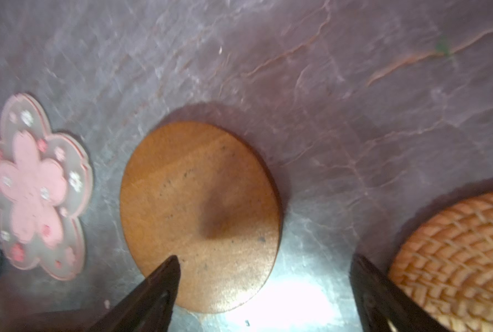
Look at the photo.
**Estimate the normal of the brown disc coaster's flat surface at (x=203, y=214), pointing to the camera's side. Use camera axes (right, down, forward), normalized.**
x=-0.34, y=0.09, z=-0.94

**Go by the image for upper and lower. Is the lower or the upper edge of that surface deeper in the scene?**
Lower

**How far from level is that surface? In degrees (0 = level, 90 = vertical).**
2 degrees

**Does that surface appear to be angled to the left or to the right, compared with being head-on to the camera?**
Left

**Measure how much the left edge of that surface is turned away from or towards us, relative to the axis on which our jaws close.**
15 degrees away

